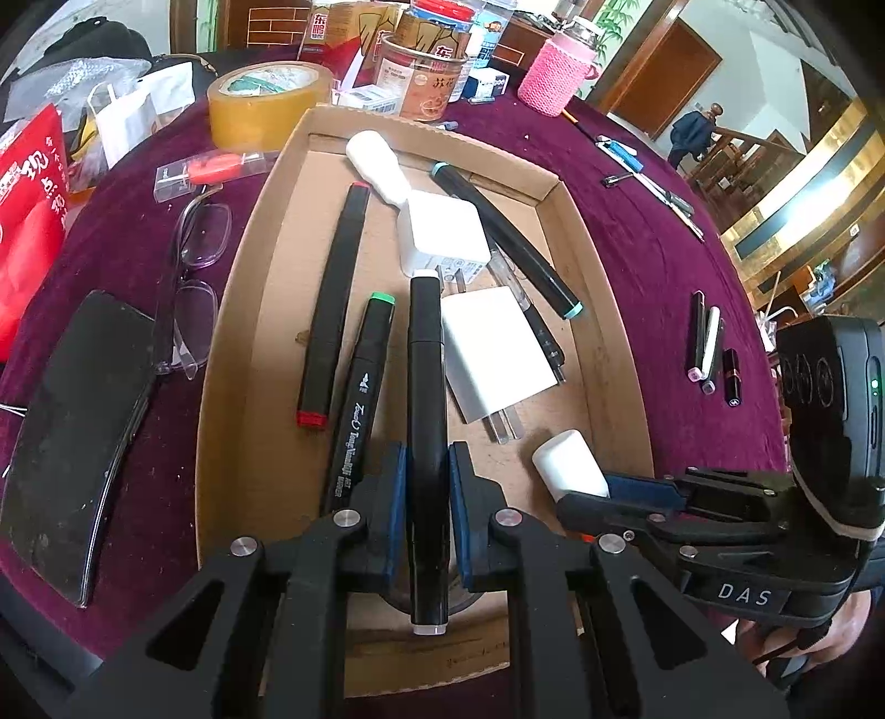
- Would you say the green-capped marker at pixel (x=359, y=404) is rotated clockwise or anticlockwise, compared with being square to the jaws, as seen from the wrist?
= Clockwise.
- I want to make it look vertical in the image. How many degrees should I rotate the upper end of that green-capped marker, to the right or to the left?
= Turn it 12° to the left.
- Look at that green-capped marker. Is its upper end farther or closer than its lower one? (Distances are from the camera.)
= Farther.
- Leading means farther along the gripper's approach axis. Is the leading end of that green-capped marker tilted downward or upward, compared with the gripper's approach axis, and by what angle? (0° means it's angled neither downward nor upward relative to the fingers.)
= 48° upward.
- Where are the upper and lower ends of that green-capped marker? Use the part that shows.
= (x=385, y=294) and (x=336, y=515)
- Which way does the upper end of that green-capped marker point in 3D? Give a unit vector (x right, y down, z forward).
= x=0.11, y=-0.88, z=0.46
